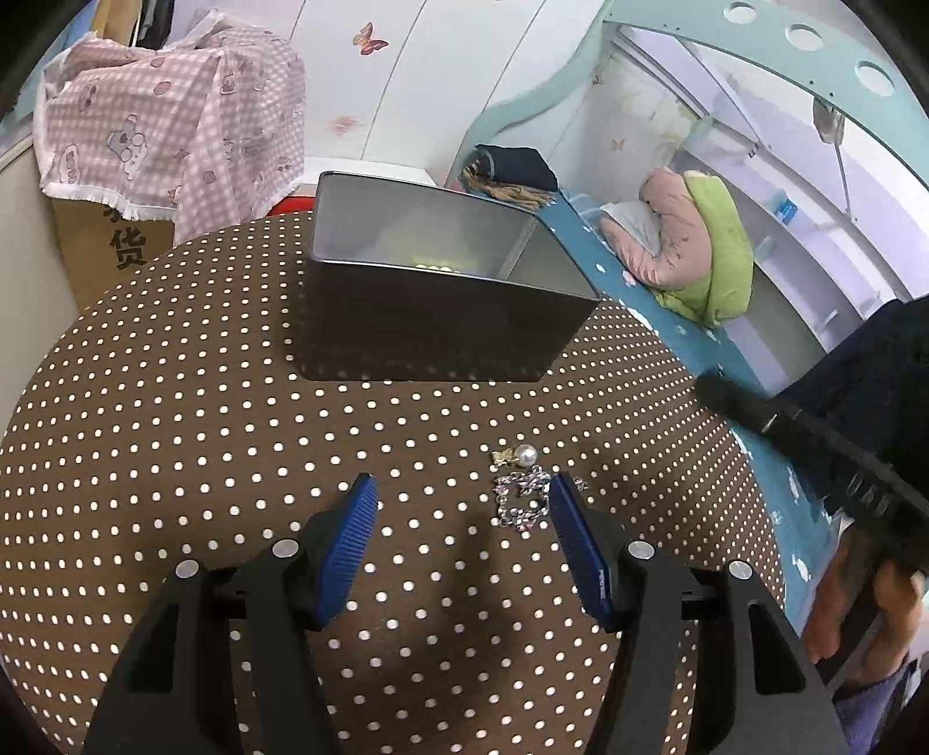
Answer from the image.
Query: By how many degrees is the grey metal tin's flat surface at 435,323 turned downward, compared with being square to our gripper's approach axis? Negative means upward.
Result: 42
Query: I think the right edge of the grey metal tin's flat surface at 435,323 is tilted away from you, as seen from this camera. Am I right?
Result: yes
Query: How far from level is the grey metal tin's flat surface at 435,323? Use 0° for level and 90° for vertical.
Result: 89 degrees
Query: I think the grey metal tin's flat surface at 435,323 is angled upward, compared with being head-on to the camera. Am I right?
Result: no
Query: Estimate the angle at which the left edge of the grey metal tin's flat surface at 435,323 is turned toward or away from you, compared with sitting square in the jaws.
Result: toward me by 15 degrees
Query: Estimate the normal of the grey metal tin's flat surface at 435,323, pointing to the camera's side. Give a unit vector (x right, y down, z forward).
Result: (0.26, 0.80, -0.55)
